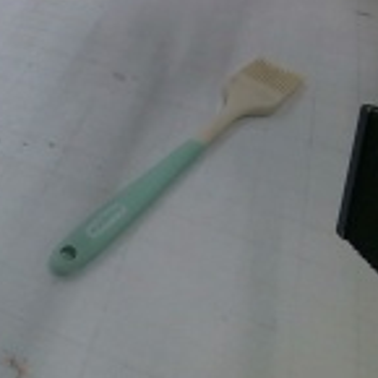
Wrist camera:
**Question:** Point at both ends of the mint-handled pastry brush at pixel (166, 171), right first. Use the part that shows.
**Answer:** (285, 64) and (52, 271)

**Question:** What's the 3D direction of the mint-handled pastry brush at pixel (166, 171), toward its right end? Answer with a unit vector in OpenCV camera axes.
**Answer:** x=0.55, y=-0.54, z=0.64

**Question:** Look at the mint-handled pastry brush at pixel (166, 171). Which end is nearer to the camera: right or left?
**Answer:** Left

